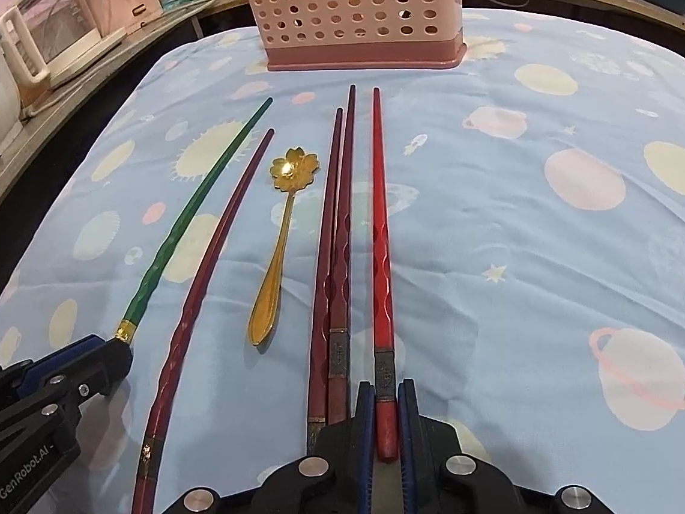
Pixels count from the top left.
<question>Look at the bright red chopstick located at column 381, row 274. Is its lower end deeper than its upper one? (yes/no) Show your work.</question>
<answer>Ends: lower column 388, row 461; upper column 375, row 88
Axis, upper to lower (right, down, forward): (-0.03, 0.78, -0.62)
Result: No</answer>
